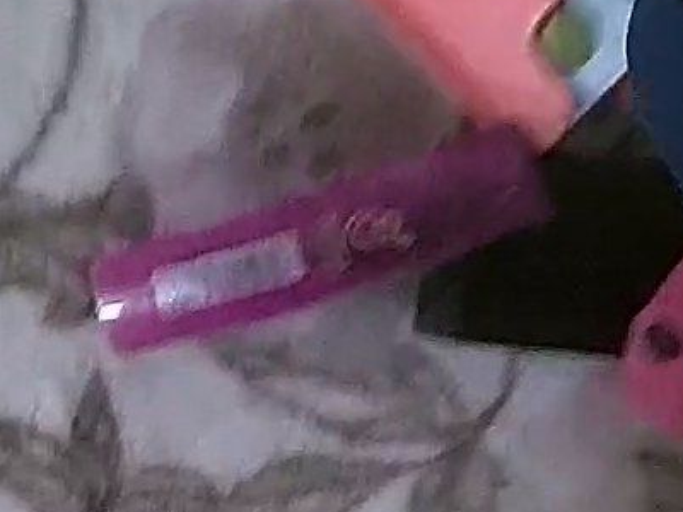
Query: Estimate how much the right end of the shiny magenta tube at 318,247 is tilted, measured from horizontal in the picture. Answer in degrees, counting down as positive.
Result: -19
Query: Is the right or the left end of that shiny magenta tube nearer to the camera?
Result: right
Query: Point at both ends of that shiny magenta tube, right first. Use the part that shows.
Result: 536,160 and 93,315
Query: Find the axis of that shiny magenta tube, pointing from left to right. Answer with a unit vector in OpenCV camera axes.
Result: (0.93, -0.34, -0.15)
